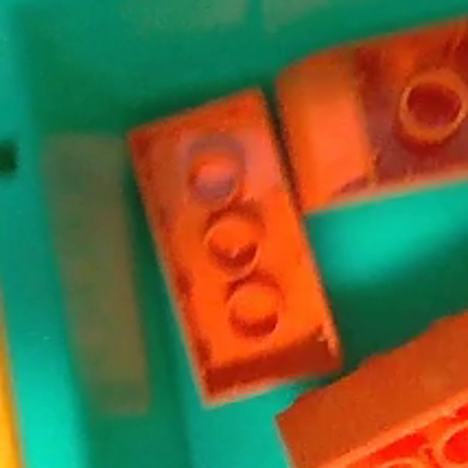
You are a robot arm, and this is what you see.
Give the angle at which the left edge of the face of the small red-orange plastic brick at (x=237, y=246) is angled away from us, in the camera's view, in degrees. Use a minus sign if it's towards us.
6
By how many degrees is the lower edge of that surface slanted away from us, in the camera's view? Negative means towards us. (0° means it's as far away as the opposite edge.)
0
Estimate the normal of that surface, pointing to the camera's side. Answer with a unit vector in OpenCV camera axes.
x=-0.11, y=-0.01, z=-0.99
